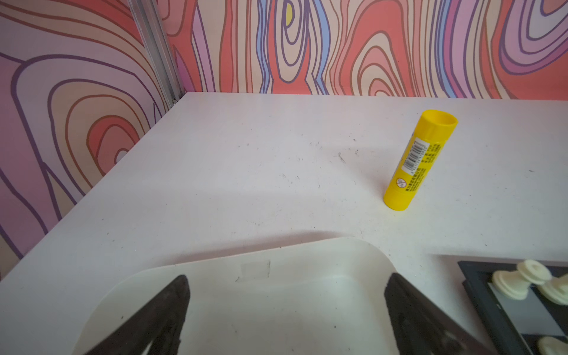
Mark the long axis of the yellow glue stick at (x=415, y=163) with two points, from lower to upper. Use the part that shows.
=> (x=392, y=209) and (x=441, y=111)
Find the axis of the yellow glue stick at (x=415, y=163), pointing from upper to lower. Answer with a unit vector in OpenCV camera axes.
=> [0.01, 0.74, 0.67]
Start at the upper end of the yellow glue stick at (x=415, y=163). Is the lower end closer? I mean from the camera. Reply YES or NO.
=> NO
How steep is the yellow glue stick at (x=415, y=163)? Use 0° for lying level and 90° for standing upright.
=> 89 deg
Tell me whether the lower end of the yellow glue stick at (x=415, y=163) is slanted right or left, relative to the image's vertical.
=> left
